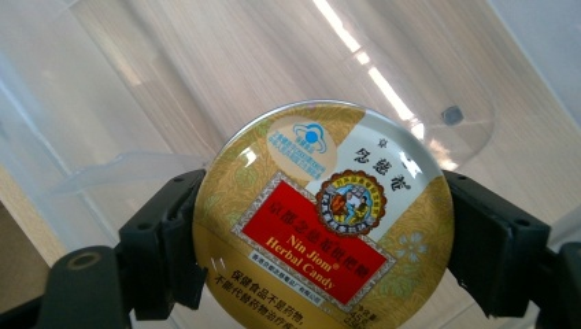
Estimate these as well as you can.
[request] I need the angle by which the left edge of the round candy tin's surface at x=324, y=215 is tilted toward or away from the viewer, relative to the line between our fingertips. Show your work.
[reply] Normal (right, down, forward): x=0.01, y=0.15, z=-0.99
Line between the fingertips: x=1.00, y=0.01, z=0.01
Result: 0 degrees
